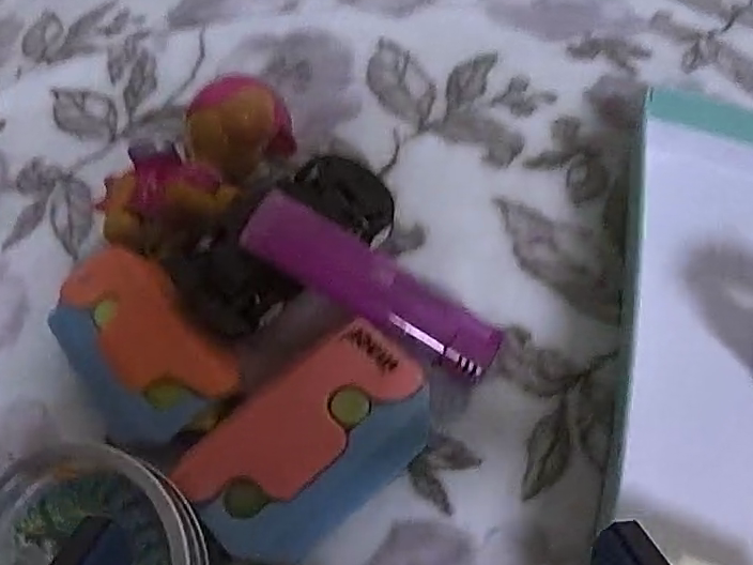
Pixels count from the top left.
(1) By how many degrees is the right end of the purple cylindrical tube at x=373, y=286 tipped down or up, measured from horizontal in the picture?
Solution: Down by 31 deg.
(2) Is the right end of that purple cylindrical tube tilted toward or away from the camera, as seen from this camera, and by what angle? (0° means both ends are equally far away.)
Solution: Away by 3 deg.
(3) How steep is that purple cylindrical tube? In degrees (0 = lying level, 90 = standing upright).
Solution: 22 deg.
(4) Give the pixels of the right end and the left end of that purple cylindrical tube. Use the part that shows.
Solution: x=493, y=360 and x=252, y=213
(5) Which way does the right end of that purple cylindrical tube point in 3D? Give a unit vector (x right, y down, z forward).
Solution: x=0.85, y=0.52, z=0.05
